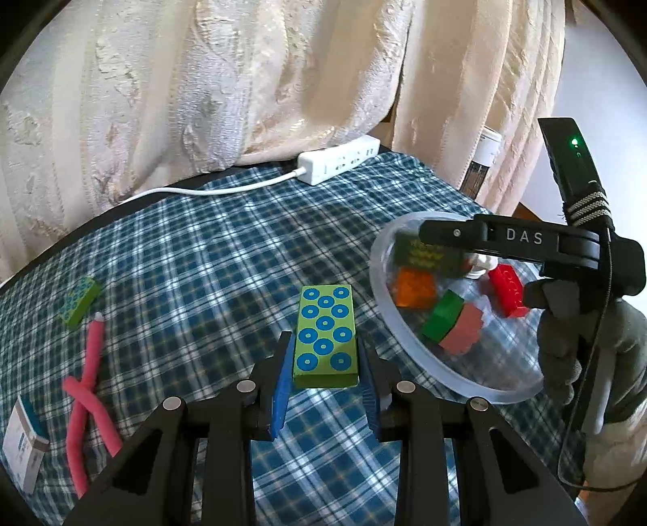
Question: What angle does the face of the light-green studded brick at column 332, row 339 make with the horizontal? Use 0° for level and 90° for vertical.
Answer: 11 degrees

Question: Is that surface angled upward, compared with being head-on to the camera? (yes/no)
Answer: Yes

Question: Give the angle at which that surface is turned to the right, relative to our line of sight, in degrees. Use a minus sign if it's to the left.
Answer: -5

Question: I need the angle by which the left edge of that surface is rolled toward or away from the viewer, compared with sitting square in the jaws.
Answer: Away from the viewer by 7 degrees

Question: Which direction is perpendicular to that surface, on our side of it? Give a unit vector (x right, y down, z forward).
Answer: [-0.10, -0.74, -0.67]

